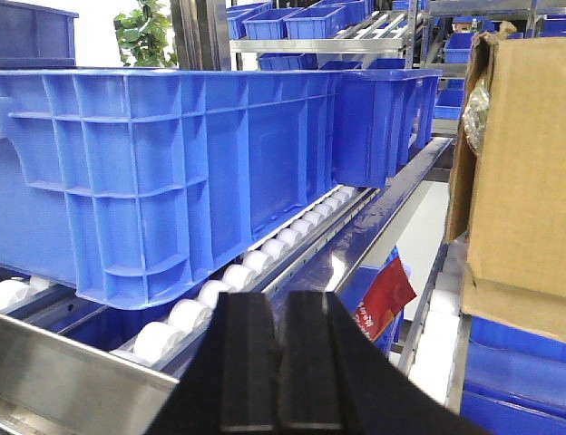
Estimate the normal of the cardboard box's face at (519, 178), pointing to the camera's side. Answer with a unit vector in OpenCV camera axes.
(-0.50, 0.23, -0.84)
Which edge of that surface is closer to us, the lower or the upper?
Upper
